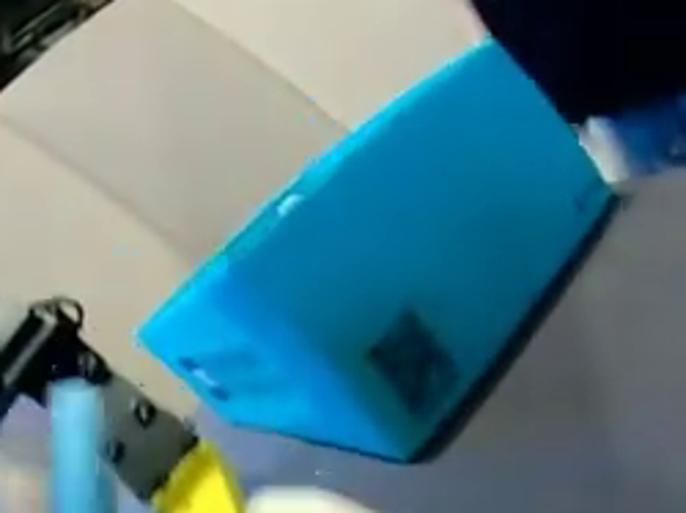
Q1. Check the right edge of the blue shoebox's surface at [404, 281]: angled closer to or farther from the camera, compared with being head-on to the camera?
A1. Farther.

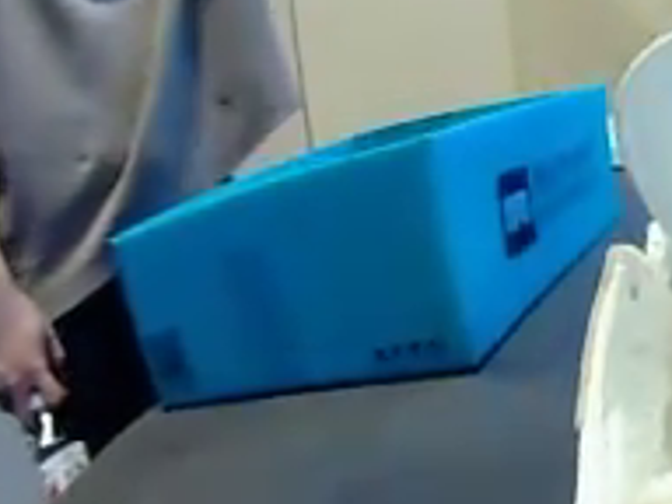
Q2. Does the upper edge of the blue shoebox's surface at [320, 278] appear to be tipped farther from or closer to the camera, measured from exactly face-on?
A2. Closer.

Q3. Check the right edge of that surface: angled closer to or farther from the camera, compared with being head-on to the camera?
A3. Closer.

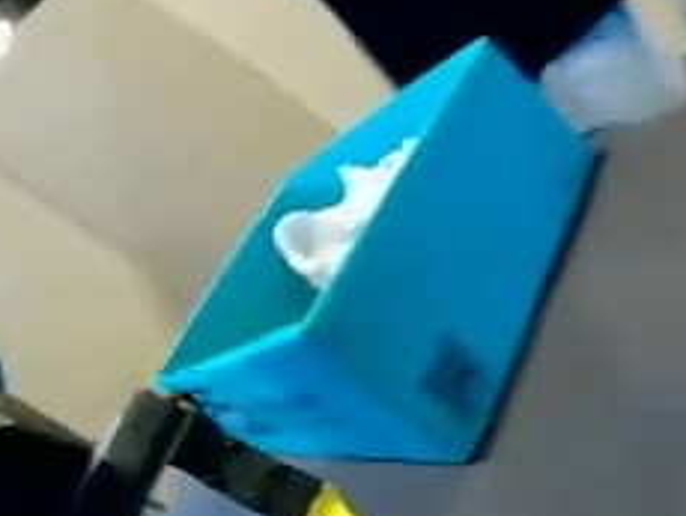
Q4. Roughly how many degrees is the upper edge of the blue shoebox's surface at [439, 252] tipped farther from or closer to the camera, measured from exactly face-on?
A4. 17 degrees farther.

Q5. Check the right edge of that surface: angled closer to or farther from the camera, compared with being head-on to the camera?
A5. Farther.

